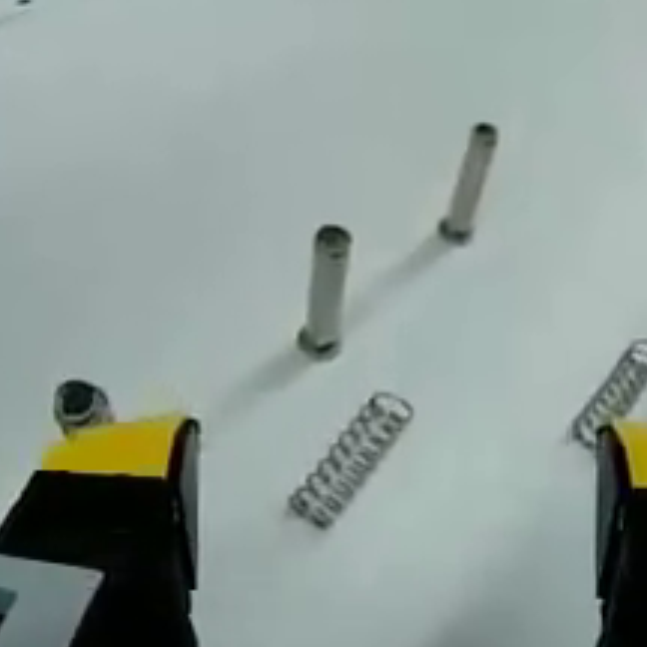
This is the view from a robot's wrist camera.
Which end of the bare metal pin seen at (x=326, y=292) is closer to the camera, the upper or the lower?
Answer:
The upper end.
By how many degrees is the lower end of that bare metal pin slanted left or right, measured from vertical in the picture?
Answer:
7 degrees left.
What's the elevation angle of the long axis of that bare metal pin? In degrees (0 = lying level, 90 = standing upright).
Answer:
89 degrees.
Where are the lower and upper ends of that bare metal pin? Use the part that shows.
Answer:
(x=318, y=358) and (x=335, y=225)
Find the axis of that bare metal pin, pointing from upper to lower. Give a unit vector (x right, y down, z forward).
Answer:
x=-0.07, y=0.58, z=0.81
